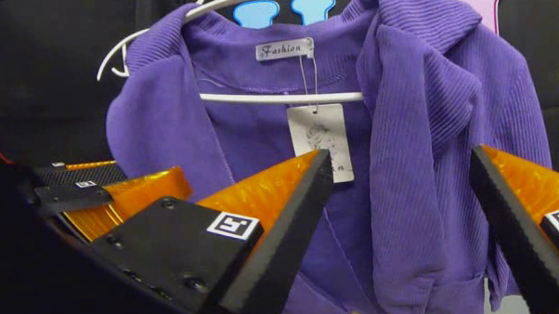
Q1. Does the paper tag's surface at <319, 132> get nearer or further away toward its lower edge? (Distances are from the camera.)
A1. Further away.

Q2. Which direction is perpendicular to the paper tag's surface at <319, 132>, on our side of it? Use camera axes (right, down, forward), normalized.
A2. (-0.21, 0.38, -0.90)

